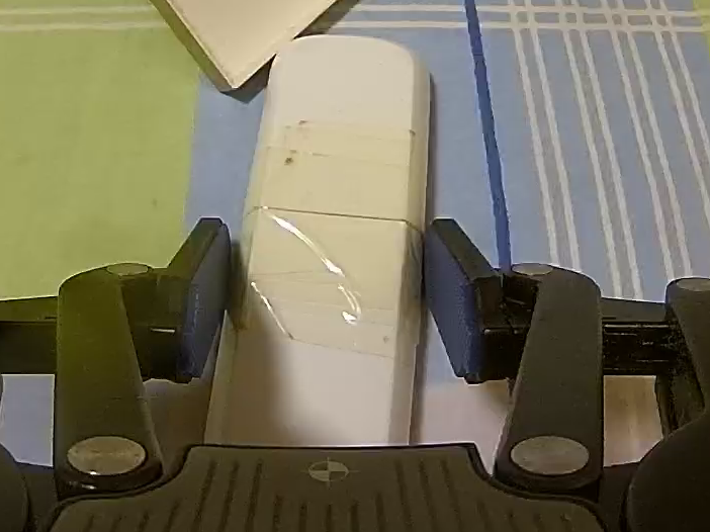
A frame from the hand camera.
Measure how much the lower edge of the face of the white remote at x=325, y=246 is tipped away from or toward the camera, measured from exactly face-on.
Toward the camera by 19 deg.
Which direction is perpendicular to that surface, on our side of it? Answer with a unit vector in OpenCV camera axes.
(0.04, -0.30, -0.95)
